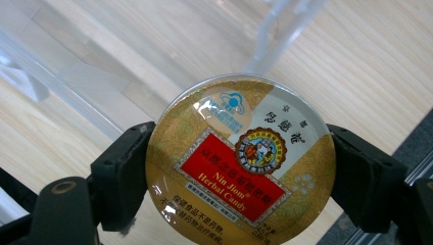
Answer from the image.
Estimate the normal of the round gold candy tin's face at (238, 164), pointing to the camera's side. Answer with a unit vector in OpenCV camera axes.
[-0.02, 0.22, -0.98]
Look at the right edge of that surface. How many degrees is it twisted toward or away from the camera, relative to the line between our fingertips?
Toward by 2°.
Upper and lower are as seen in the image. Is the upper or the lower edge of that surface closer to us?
Upper.
